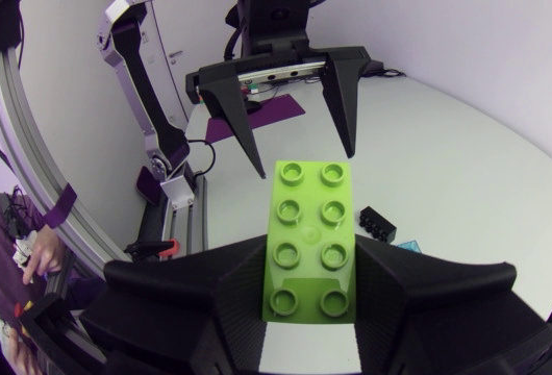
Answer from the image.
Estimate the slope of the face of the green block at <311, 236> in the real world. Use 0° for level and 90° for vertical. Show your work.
Normal (right, down, forward): (-0.16, -0.41, -0.90)
Up: (-0.24, -0.74, -0.63)
Result: 25 deg.

